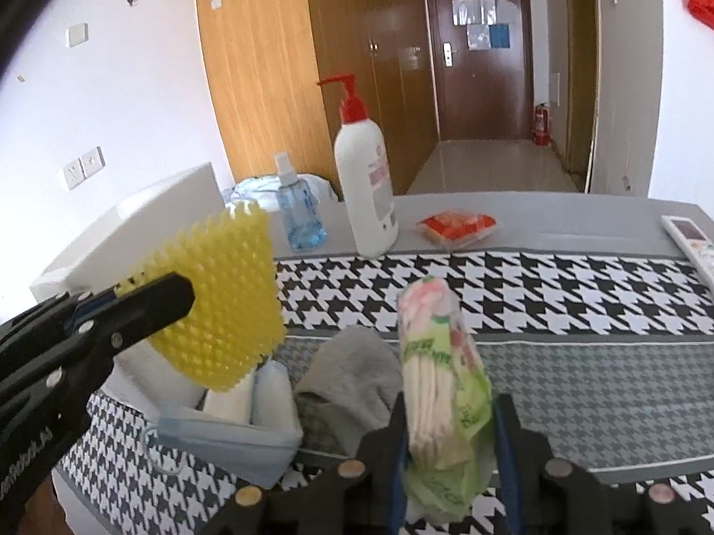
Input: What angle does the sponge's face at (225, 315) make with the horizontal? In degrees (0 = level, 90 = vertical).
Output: 80°
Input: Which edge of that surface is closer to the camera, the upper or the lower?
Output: The upper edge
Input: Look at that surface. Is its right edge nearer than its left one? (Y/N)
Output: N
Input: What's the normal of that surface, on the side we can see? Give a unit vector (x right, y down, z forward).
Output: [0.61, 0.45, -0.65]
